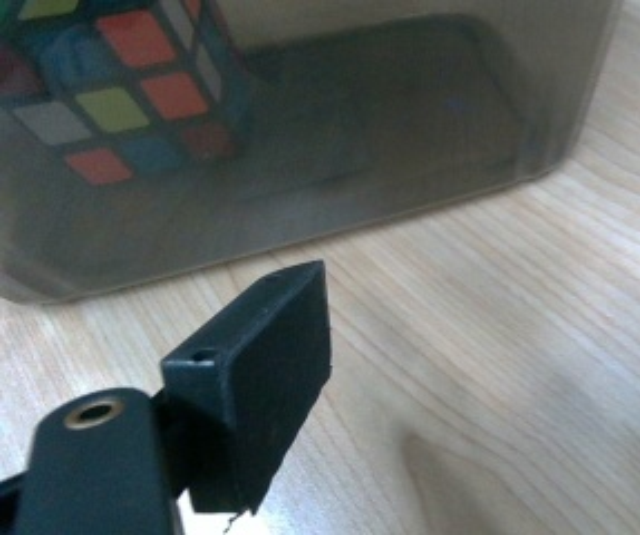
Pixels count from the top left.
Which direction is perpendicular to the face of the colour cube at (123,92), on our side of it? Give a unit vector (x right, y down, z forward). (0.16, 0.81, -0.56)
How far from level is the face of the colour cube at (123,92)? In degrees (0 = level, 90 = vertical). 86°.
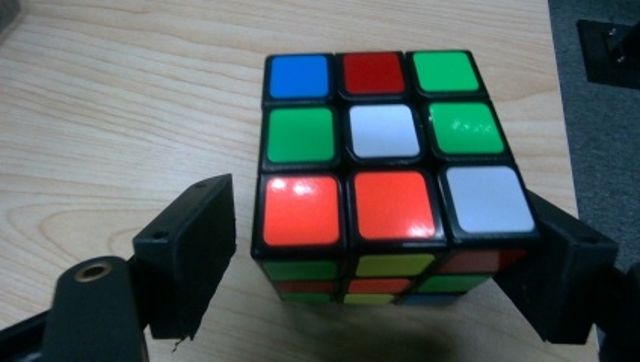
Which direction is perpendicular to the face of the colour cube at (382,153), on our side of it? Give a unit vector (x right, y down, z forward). (-0.03, -0.45, -0.89)
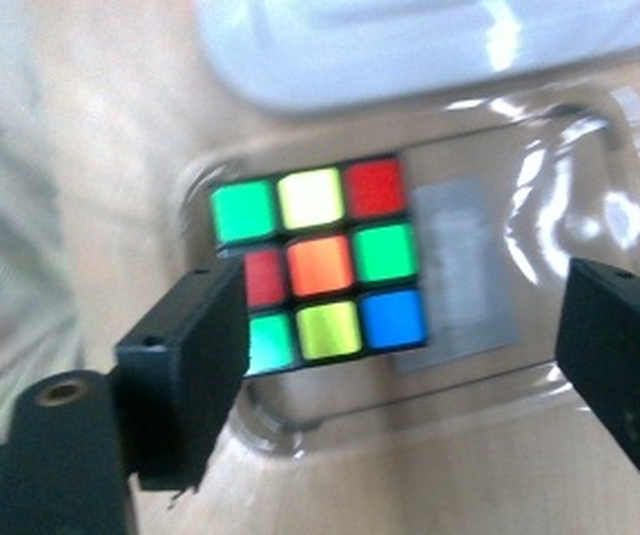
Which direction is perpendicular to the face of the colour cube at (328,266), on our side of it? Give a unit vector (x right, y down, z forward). (-0.03, 0.01, -1.00)
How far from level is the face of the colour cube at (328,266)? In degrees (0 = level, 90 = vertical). 1°.
